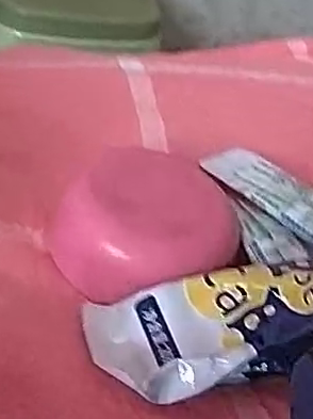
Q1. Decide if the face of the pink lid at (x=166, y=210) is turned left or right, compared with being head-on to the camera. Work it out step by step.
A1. Normal (right, down, forward): [0.29, -0.71, -0.64]
Result: Right

